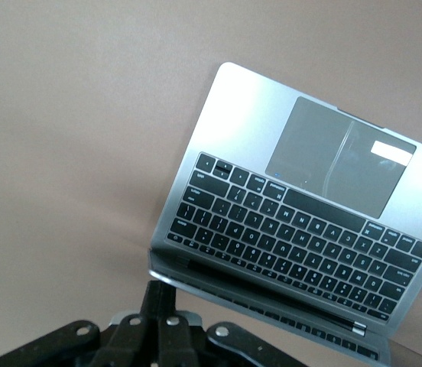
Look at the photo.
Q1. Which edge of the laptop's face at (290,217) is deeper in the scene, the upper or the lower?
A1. lower

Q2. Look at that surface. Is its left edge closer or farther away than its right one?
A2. closer

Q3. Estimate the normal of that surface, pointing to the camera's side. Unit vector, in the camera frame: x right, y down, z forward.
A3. x=0.08, y=0.17, z=-0.98

